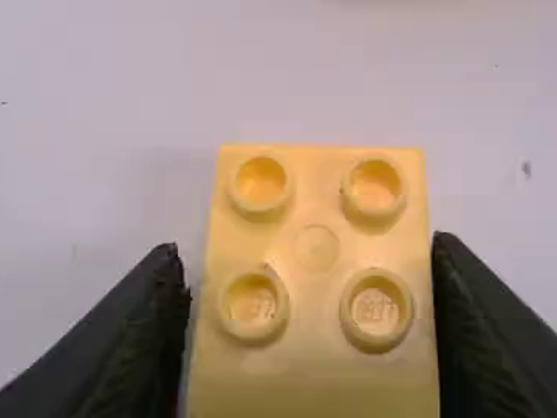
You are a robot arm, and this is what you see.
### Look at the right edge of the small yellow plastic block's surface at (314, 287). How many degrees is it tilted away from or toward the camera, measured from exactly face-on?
Toward by 2°

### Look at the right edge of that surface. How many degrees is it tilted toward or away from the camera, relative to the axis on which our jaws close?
Toward by 2°

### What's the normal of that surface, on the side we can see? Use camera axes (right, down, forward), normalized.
[-0.08, -0.25, -0.96]

